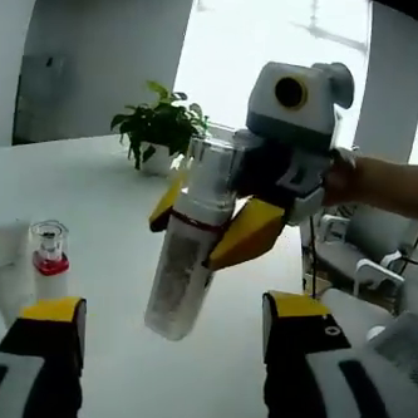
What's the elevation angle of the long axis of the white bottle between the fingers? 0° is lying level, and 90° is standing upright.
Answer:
82 degrees.
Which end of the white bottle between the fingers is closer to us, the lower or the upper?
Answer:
Upper.
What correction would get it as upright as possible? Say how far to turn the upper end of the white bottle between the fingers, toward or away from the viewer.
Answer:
Turn it 8 degrees toward the viewer.
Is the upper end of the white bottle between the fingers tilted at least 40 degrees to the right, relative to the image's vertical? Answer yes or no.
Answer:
No.
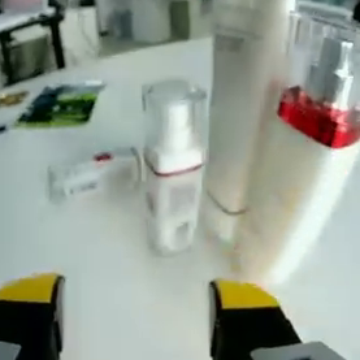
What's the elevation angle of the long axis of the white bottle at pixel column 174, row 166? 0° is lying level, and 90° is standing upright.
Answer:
84 degrees.
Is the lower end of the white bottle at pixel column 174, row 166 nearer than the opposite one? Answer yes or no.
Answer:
No.
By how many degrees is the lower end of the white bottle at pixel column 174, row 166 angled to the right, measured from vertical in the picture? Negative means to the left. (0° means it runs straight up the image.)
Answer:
-1
